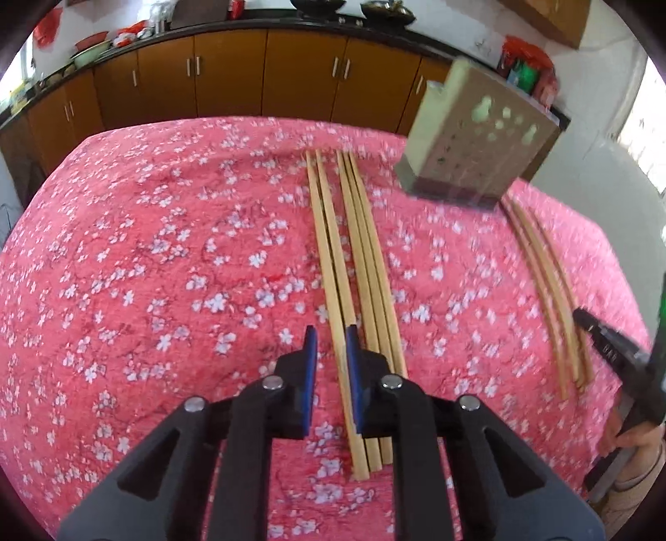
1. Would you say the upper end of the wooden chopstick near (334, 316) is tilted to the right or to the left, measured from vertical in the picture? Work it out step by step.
Ends: upper (309, 150); lower (361, 480)
Result: left
